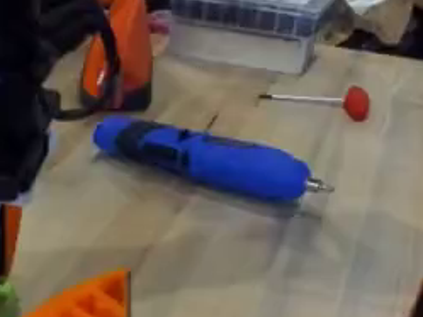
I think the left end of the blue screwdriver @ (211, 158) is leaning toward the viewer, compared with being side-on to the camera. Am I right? no
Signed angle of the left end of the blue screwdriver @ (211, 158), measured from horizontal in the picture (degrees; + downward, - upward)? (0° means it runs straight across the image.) -16
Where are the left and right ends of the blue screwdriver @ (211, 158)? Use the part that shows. (95, 126) and (331, 192)
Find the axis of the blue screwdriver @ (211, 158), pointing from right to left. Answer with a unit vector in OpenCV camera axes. [-0.91, -0.26, 0.31]
